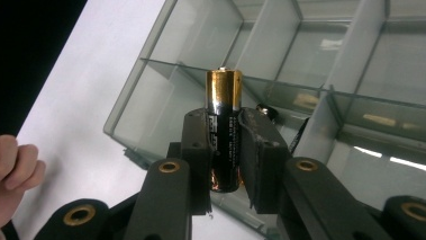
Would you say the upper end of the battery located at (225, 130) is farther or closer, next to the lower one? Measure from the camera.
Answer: closer
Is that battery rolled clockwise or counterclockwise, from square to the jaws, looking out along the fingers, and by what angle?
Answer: counterclockwise by 3 degrees
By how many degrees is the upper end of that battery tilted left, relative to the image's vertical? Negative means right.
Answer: 1
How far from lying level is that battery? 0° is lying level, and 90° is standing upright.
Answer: 33 degrees
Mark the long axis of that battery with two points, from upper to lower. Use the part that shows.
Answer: (223, 68) and (226, 192)
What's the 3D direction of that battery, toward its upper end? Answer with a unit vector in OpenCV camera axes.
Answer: (-0.04, -0.97, -0.25)
